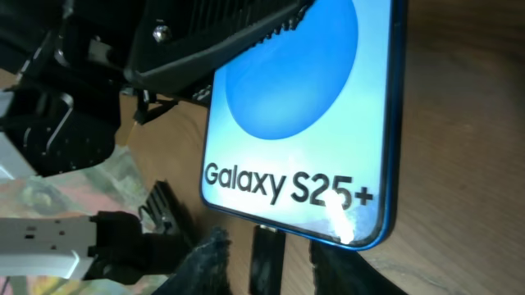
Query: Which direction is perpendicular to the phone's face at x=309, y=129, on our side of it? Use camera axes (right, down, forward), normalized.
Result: x=-0.65, y=-0.11, z=-0.75
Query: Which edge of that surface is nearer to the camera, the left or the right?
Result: right
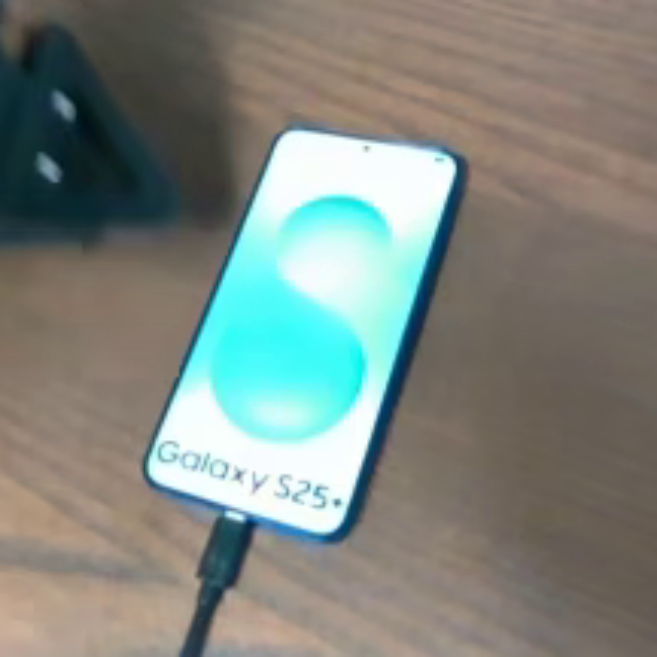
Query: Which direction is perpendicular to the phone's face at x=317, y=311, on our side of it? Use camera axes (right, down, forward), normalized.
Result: x=-0.06, y=-0.46, z=-0.88
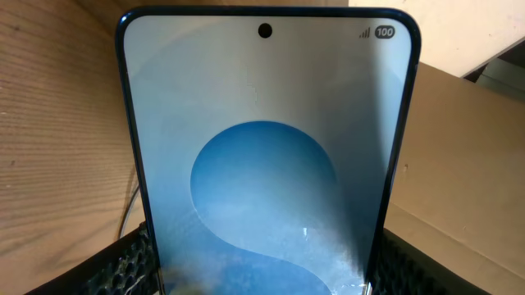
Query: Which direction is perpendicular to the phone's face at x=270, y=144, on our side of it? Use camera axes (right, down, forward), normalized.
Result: x=-0.05, y=0.34, z=-0.94
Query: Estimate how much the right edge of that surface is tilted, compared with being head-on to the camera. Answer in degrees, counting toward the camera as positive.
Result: 1
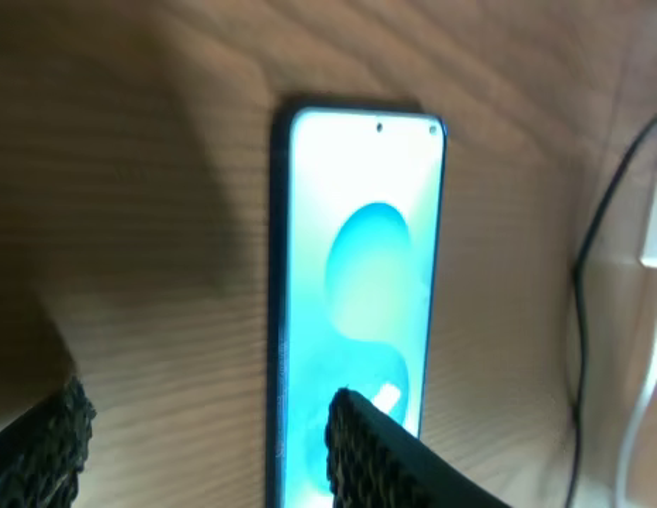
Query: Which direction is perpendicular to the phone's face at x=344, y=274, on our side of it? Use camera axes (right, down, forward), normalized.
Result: x=0.74, y=0.15, z=-0.66
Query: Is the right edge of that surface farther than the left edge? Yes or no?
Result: yes
